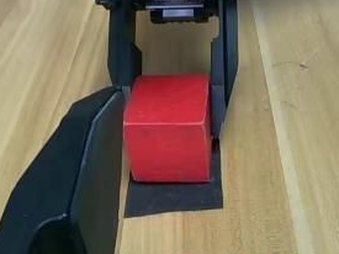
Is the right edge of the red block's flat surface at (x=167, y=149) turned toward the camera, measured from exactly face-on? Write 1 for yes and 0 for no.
1
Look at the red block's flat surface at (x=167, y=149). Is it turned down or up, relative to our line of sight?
Down.
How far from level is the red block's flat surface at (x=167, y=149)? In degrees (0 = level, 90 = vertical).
84°.
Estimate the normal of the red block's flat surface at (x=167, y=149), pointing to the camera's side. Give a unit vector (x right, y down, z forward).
x=-0.13, y=0.61, z=-0.78
